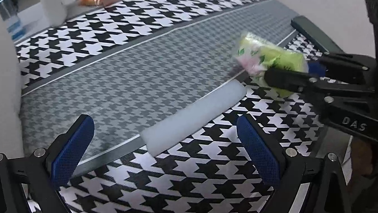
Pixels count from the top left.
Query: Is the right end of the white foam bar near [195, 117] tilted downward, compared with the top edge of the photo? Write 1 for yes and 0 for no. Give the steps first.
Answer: Ends: right [242, 83]; left [145, 146]
Result: 0
